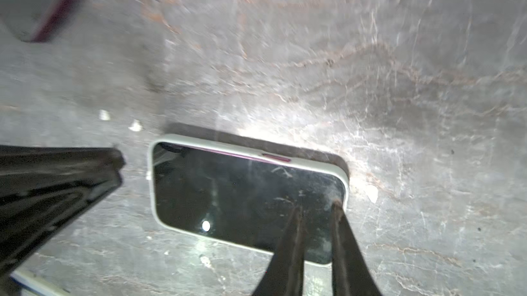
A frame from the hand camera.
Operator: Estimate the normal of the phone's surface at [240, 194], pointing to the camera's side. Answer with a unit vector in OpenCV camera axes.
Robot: x=-0.35, y=0.40, z=-0.85
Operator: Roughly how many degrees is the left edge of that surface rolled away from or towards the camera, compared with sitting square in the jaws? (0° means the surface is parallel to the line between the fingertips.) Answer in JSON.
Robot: {"direction": "away", "degrees": 8}
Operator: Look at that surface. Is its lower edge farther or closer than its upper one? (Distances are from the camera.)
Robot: farther
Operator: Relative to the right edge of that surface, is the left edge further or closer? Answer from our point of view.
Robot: further
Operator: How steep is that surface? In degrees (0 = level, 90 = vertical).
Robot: 2°
